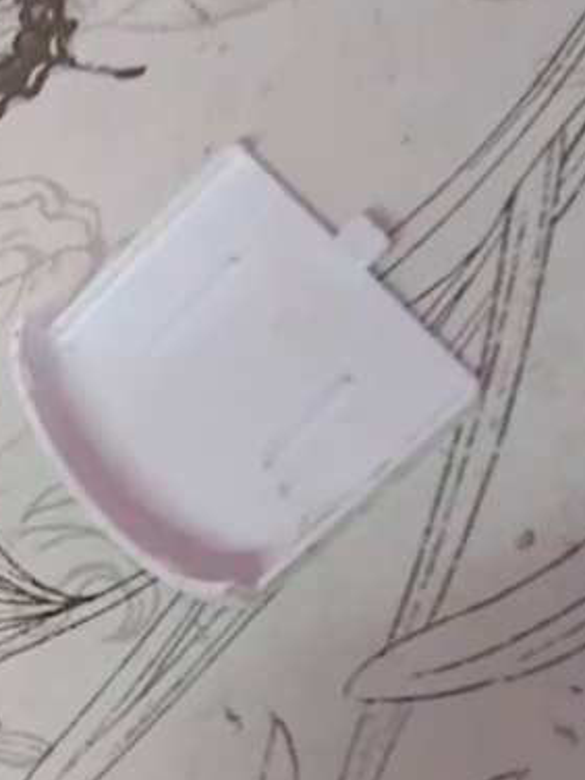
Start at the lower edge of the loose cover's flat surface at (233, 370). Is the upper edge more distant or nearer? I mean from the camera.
More distant
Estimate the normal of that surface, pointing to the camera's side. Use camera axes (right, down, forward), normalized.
(-0.29, -0.38, -0.88)
